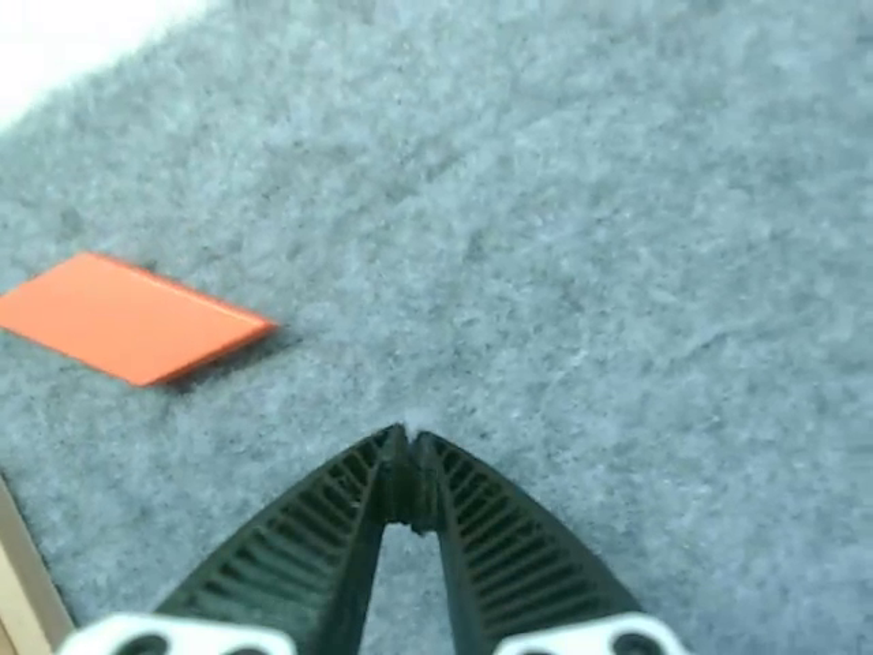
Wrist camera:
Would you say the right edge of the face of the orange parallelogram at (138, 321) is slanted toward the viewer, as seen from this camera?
yes
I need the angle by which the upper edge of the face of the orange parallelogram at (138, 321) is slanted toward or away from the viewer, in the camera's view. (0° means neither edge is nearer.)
0 degrees
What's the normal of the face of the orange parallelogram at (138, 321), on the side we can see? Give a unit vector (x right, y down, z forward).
x=-0.16, y=0.00, z=-0.99
